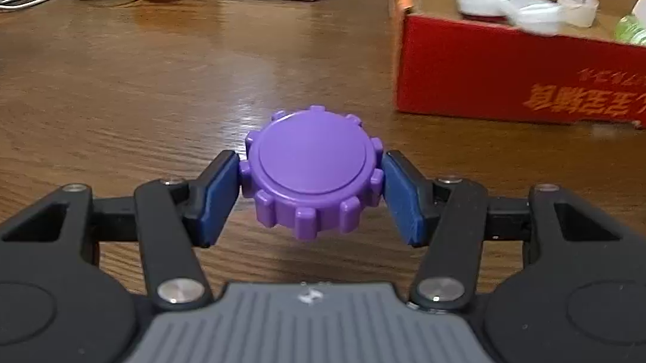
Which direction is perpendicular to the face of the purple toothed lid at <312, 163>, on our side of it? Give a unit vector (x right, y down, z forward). x=-0.01, y=-0.59, z=-0.81
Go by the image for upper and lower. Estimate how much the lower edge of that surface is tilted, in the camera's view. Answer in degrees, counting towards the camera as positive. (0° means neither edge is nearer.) 38
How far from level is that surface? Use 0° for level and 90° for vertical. 7°
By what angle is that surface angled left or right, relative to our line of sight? Left by 2°
